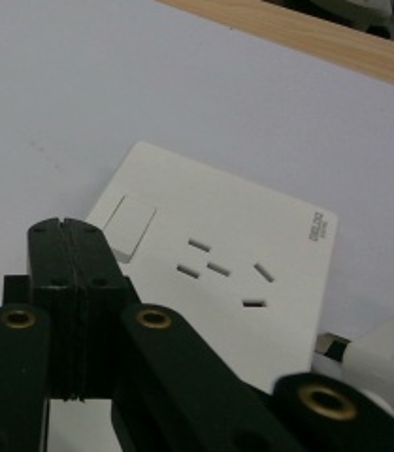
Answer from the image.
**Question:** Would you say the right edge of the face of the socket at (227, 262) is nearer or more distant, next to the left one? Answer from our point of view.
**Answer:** More distant.

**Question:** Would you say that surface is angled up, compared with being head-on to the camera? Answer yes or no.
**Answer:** Yes.

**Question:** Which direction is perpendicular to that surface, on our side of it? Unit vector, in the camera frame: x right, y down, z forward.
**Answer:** [0.30, -0.58, -0.76]

